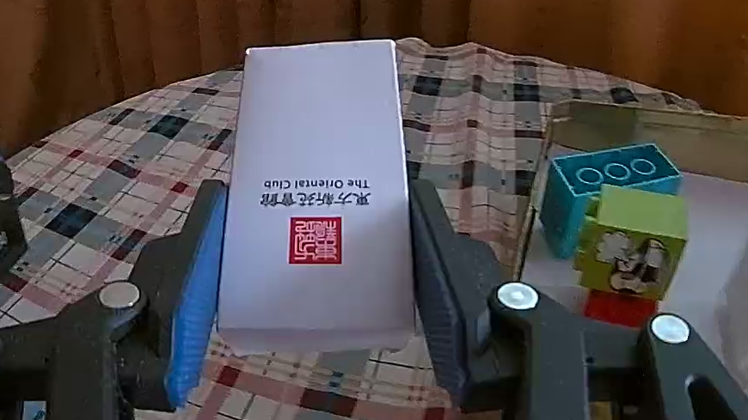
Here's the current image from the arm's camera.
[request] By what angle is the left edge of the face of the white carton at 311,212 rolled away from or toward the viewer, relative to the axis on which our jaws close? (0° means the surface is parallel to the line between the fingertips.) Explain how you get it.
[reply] Normal (right, down, forward): [0.01, -0.40, -0.92]
Line between the fingertips: [0.99, -0.01, 0.12]
Result: 5 degrees away from the viewer.
